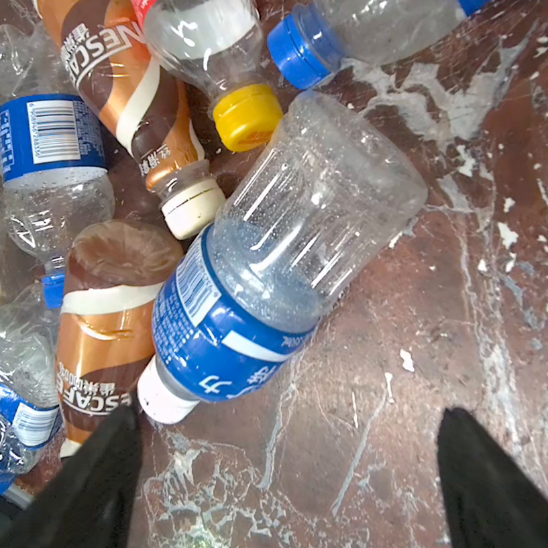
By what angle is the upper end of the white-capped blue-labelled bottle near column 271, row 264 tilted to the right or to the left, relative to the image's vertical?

35° right

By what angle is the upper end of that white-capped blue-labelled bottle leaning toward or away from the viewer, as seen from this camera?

30° toward

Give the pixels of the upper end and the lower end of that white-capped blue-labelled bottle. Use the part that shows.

column 370, row 124 and column 157, row 423

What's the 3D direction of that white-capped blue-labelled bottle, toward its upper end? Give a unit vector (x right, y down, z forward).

x=0.55, y=-0.70, z=-0.45

